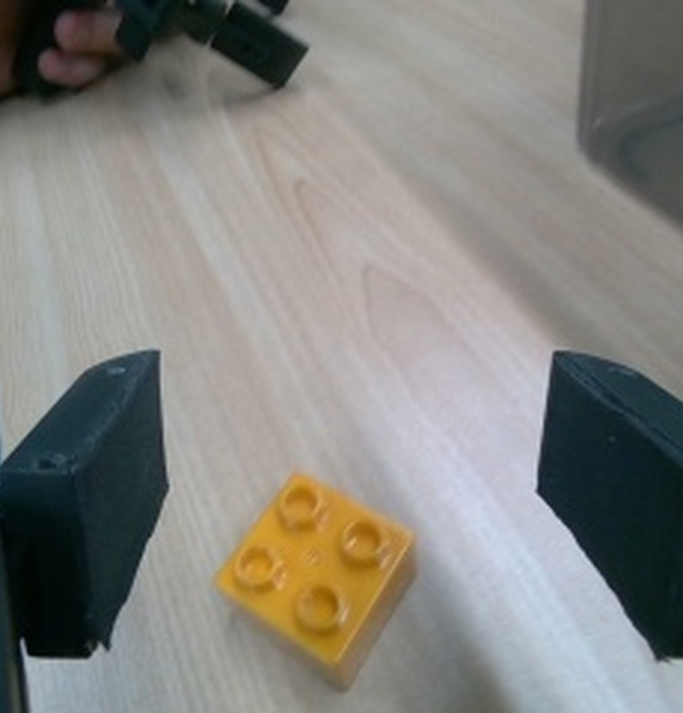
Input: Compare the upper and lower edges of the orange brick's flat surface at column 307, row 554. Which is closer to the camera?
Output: lower
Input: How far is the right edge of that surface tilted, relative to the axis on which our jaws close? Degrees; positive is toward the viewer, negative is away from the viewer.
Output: 10
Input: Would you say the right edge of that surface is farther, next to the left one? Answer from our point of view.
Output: nope
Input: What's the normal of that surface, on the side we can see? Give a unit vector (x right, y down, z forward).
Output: (-0.11, -0.60, -0.79)
